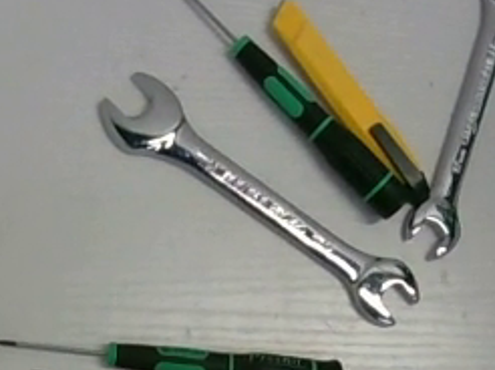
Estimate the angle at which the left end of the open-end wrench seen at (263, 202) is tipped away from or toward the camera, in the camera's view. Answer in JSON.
{"direction": "toward", "degrees": 6}

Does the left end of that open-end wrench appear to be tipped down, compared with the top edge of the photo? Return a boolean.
False

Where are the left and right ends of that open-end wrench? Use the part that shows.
(108, 92) and (411, 309)

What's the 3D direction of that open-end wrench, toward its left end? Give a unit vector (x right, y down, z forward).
[-0.82, -0.57, -0.07]

